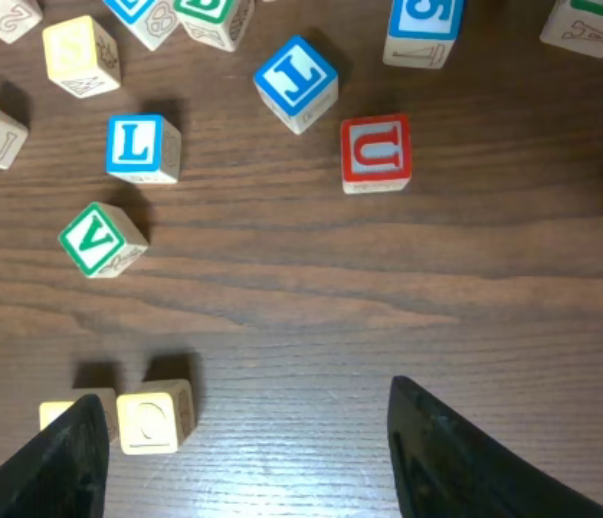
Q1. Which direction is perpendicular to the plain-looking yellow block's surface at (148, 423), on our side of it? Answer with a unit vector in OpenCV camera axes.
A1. [-0.10, -0.04, -0.99]

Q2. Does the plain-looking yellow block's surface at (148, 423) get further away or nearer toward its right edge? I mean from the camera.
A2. nearer

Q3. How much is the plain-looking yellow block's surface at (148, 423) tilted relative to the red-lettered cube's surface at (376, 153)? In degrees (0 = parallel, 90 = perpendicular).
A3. 1°

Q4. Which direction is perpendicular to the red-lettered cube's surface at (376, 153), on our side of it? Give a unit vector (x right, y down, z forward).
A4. [-0.09, -0.03, -1.00]

